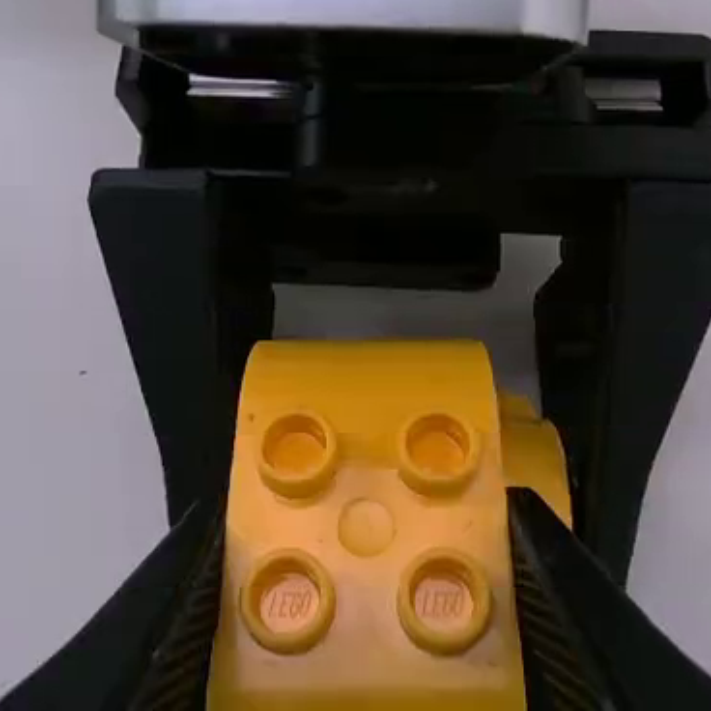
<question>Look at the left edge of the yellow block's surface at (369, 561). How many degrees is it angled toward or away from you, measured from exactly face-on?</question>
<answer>Away by 1°</answer>
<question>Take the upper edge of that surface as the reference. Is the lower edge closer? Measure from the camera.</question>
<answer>Yes</answer>
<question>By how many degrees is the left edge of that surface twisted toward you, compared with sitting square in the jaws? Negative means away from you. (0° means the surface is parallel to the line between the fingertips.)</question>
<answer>0</answer>
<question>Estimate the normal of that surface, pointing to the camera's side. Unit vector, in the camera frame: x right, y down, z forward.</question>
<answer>(-0.03, -0.41, -0.91)</answer>
